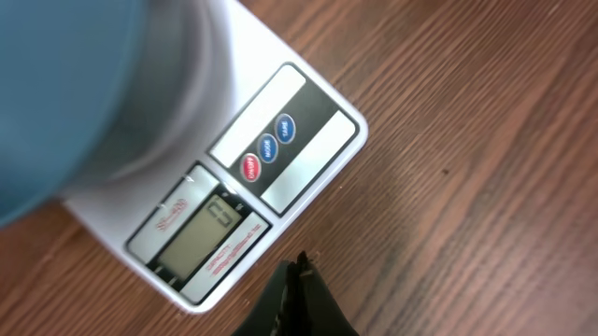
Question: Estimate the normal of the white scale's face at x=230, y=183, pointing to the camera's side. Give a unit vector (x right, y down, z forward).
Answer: x=0.00, y=0.09, z=-1.00

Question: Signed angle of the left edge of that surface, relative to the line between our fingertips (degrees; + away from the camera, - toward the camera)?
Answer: 0

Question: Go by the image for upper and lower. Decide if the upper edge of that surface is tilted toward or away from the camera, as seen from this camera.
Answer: Toward the camera.

